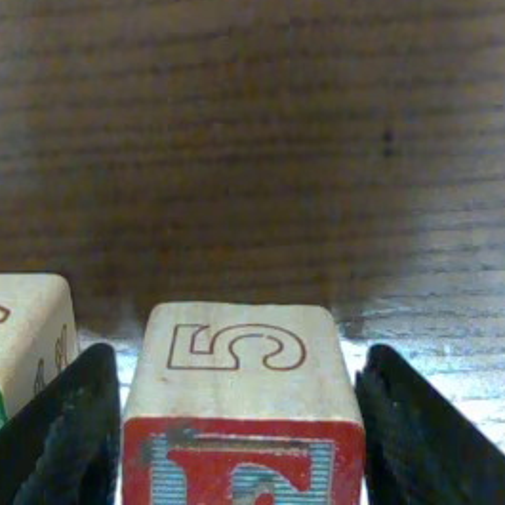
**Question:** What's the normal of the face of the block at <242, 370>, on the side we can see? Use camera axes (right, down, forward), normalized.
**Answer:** x=0.01, y=-0.94, z=-0.34

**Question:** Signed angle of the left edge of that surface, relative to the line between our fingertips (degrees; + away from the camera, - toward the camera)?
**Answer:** 1

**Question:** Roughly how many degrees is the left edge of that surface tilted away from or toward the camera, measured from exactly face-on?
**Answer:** 0 deg

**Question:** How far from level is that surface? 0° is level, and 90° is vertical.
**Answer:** 88 deg

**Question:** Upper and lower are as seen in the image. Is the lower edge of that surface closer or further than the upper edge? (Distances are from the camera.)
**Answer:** closer

